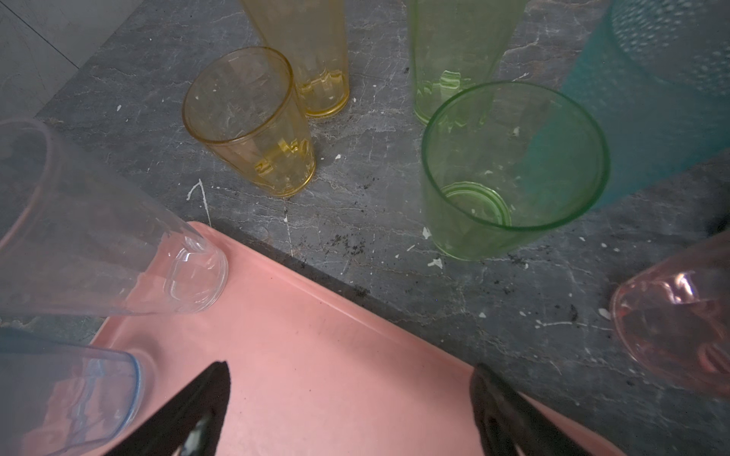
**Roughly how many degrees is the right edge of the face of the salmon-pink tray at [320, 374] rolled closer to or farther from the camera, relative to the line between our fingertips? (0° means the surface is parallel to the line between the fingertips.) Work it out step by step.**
Normal (right, down, forward): x=-0.12, y=-0.36, z=-0.92
Line between the fingertips: x=1.00, y=0.00, z=0.07
Result: 11° closer to the camera

